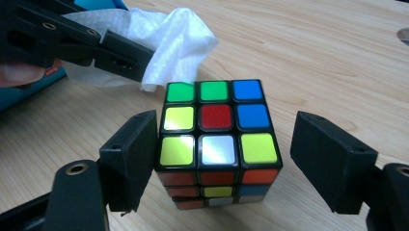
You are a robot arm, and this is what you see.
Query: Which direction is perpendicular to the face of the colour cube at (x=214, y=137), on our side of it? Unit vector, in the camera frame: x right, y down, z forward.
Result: (-0.04, -0.57, -0.82)
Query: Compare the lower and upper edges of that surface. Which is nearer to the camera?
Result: lower
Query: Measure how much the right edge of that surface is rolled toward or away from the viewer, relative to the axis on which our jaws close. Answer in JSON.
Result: {"direction": "toward", "degrees": 3}
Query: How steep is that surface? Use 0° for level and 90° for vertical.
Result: 3°
